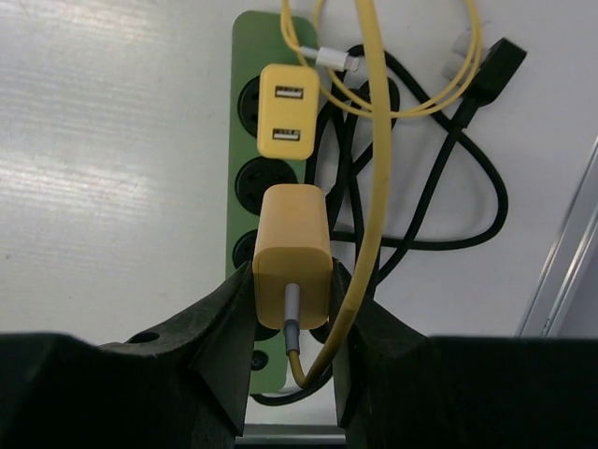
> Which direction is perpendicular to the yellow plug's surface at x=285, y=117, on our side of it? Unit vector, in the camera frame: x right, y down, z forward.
(0.05, 0.32, -0.95)
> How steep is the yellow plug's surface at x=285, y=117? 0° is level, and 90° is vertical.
5 degrees
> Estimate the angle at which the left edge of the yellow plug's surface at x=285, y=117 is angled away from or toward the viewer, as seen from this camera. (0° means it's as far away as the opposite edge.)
toward the viewer by 1 degree
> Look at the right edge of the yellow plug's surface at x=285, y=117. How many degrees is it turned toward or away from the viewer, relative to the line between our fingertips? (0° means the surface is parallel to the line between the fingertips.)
away from the viewer by 5 degrees
